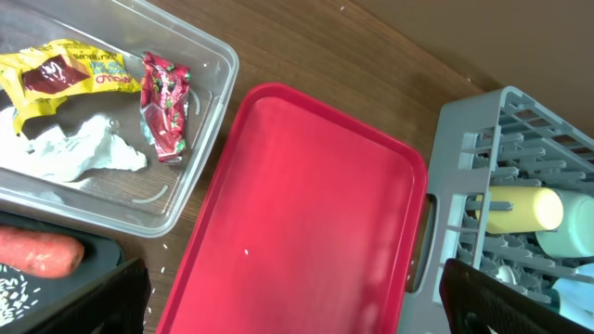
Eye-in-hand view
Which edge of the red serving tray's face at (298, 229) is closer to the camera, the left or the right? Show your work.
Normal (right, down, forward): x=0.37, y=-0.11, z=-0.92
Result: the left edge
